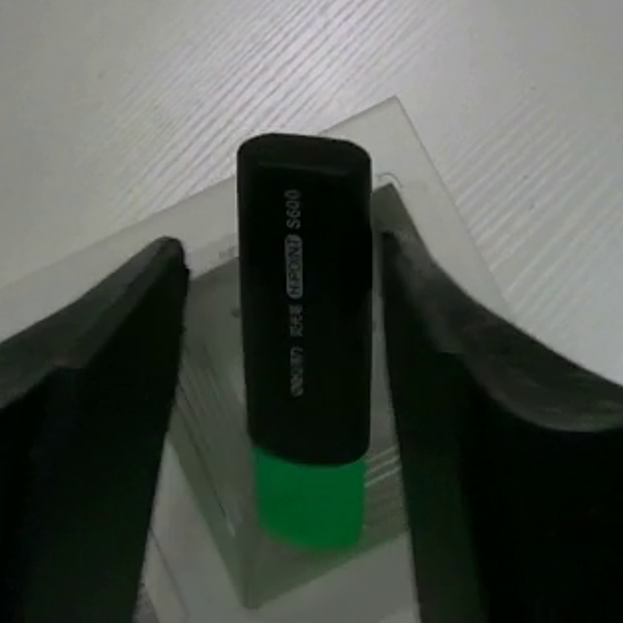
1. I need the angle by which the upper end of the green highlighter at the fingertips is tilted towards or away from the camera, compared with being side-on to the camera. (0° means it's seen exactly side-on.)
towards by 29 degrees
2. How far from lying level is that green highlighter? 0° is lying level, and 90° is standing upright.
23 degrees
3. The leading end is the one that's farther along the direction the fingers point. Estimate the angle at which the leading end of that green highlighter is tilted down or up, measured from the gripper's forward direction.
up by 54 degrees
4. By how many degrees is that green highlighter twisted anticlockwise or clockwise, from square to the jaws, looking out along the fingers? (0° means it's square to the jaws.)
anticlockwise by 3 degrees
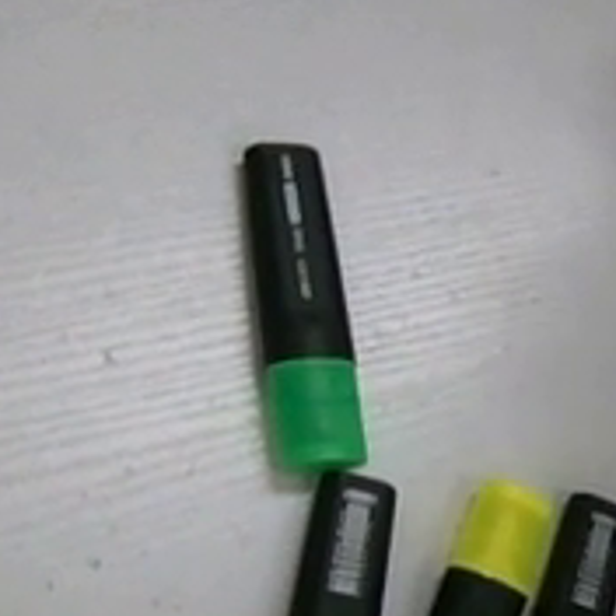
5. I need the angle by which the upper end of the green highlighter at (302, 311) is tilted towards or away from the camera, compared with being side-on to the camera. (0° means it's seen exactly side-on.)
away by 20 degrees
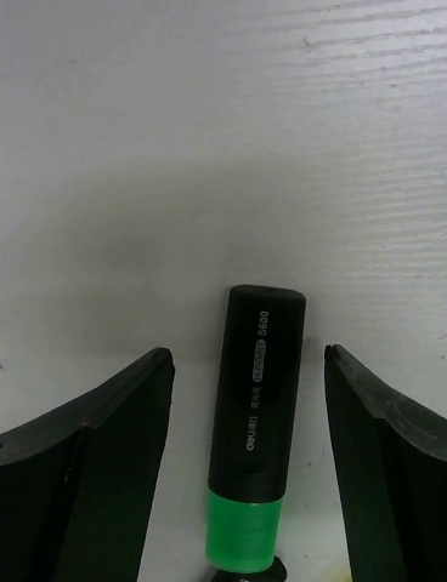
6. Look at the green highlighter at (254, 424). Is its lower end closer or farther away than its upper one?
farther away
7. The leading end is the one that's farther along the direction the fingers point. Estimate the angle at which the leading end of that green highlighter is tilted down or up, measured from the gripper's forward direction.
up by 55 degrees
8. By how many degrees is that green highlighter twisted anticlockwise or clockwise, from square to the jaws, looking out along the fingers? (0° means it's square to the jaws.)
clockwise by 10 degrees
